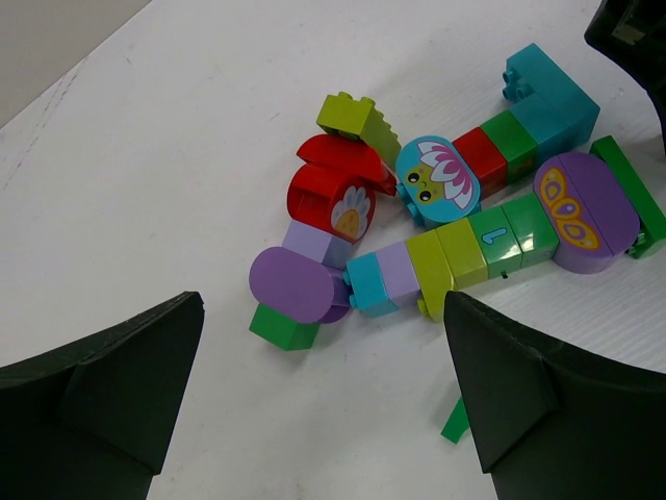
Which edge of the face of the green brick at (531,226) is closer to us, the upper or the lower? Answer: lower
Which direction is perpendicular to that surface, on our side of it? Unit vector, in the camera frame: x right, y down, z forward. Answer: (-0.33, -0.30, -0.89)
